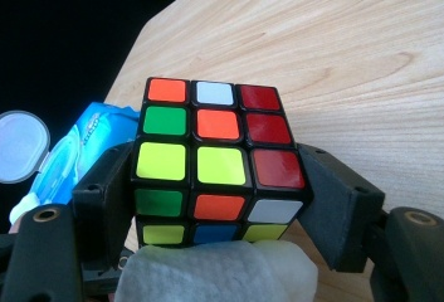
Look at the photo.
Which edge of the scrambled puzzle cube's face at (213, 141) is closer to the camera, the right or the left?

left

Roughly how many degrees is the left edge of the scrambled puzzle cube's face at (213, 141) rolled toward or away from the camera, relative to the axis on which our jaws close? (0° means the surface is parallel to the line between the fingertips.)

5 degrees toward

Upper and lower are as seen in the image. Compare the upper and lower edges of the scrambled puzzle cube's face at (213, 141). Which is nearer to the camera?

lower

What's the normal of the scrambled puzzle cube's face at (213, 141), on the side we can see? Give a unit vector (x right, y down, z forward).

(0.19, -0.64, -0.74)

